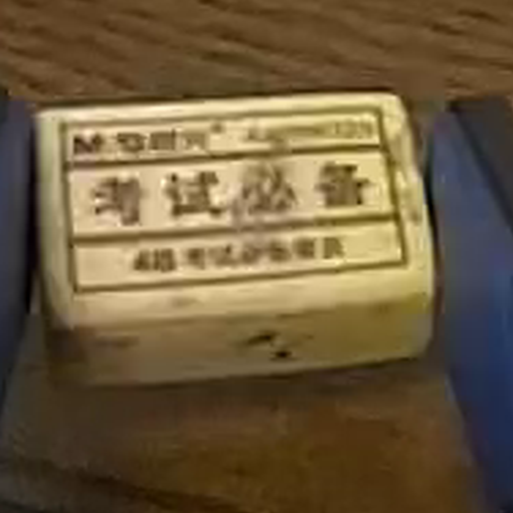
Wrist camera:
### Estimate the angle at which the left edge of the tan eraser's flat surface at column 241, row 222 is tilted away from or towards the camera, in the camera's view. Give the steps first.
Normal (right, down, forward): [0.01, -0.66, -0.75]
Result: 1° towards the camera.

